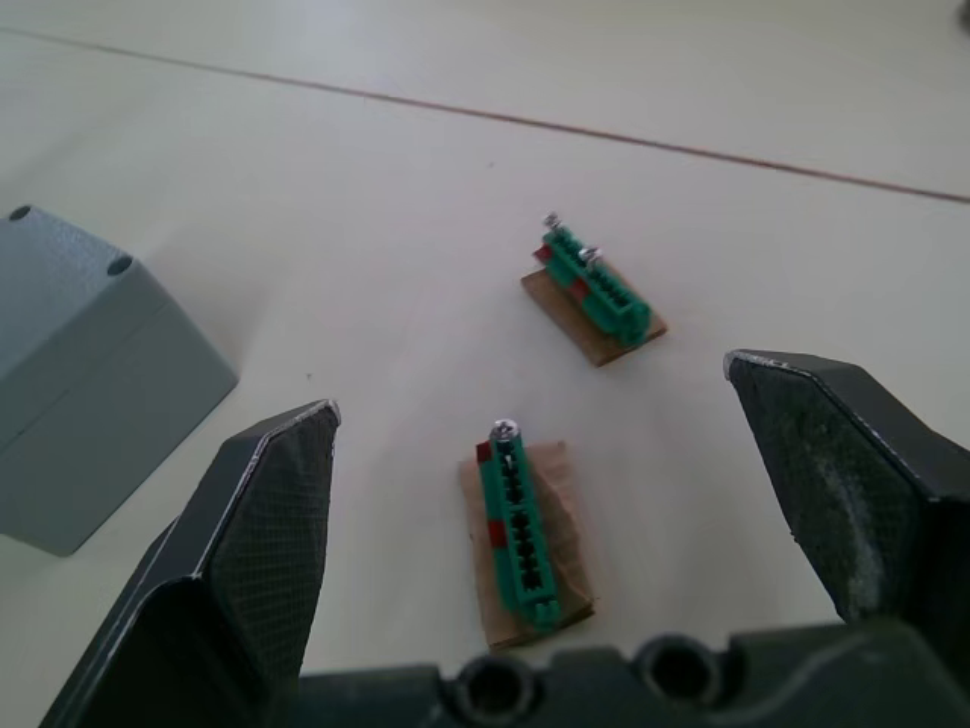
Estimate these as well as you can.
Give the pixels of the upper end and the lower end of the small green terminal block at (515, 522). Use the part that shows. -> (496, 421) and (535, 632)
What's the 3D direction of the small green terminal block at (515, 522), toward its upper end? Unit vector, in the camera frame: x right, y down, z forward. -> [-0.14, -0.75, 0.65]
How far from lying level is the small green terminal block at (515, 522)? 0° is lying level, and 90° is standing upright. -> 2°
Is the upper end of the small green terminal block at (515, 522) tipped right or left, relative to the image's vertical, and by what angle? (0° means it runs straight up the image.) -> 11° left
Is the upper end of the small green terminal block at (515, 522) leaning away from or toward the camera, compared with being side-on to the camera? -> away
